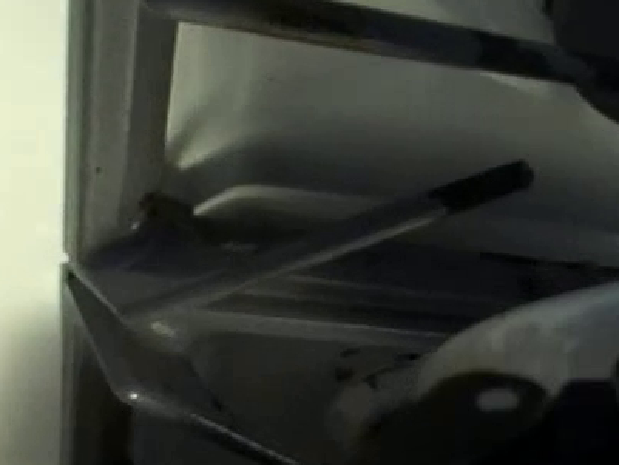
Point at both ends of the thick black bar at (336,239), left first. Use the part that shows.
(123,317) and (531,169)
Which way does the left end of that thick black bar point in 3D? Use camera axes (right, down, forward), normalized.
x=-0.85, y=0.32, z=0.42
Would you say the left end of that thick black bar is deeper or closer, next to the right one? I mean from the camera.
deeper
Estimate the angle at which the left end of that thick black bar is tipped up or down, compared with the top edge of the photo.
down by 20 deg
